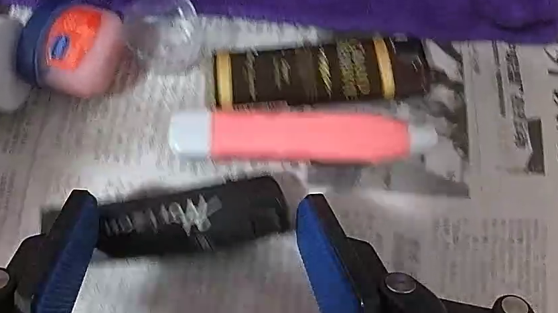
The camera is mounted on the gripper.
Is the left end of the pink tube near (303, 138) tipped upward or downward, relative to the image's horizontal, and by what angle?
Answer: 0 degrees
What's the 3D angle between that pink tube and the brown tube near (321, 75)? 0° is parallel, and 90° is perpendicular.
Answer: 5 degrees
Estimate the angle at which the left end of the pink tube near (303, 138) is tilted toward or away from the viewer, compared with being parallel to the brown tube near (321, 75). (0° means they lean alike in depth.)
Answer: 1 degree away
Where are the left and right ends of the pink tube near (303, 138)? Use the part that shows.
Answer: (168, 136) and (437, 137)
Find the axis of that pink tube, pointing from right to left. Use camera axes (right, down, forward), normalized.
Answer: [-1.00, -0.02, -0.05]
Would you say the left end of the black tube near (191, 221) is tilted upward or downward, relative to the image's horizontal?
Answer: Down
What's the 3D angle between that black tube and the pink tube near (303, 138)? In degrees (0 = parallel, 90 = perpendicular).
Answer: 14 degrees
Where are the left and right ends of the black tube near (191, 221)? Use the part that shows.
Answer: (95, 236) and (286, 201)
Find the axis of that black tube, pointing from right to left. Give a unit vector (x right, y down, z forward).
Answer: [-0.97, 0.22, -0.09]
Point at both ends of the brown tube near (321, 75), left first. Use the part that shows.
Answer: (212, 85) and (430, 66)
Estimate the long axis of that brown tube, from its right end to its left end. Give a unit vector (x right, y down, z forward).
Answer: [-1.00, 0.08, -0.06]
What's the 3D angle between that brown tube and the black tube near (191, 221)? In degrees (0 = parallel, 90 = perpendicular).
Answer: 8 degrees
